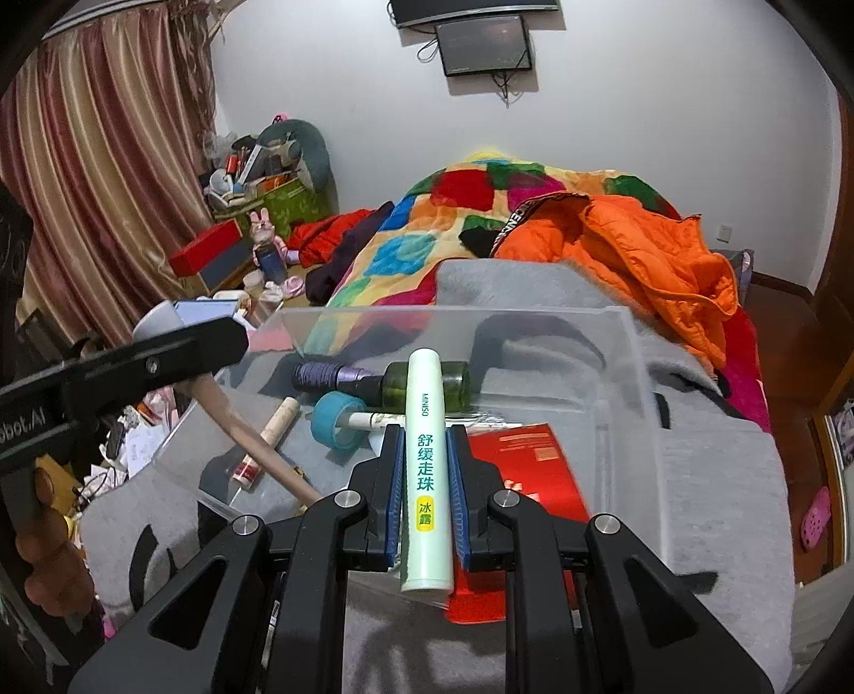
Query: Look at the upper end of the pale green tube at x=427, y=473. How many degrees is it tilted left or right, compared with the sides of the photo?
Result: Left by 1 degree
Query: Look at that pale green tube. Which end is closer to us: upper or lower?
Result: The lower end
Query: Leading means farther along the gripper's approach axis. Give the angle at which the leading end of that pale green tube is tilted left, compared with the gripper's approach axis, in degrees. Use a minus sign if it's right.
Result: 1
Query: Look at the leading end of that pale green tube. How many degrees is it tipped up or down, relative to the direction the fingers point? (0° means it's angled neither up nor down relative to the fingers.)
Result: Up by 30 degrees
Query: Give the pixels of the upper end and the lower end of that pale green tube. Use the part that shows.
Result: x=424, y=349 and x=429, y=595
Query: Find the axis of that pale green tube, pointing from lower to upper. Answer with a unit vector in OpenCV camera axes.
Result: [-0.02, -0.68, 0.73]
